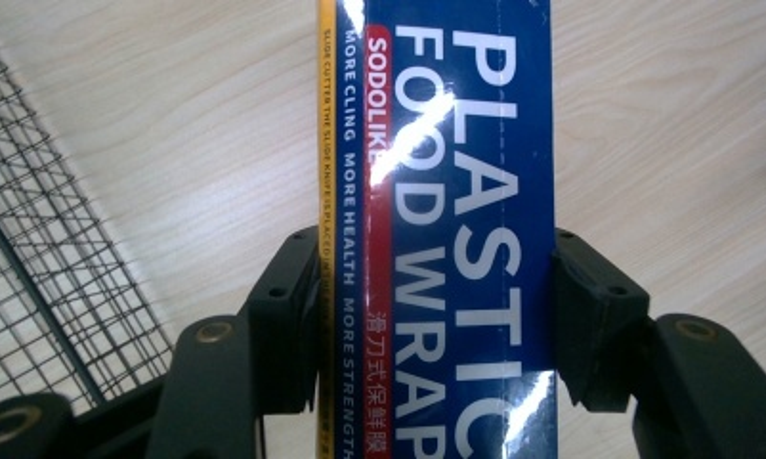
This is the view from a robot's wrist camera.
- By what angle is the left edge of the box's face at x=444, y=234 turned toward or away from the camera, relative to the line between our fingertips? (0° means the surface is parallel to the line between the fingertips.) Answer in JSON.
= {"direction": "toward", "degrees": 7}
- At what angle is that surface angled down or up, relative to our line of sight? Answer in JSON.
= {"direction": "up", "degrees": 4}
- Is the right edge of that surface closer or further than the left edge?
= Further
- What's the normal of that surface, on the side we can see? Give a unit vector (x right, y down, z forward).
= (0.11, -0.08, -0.99)
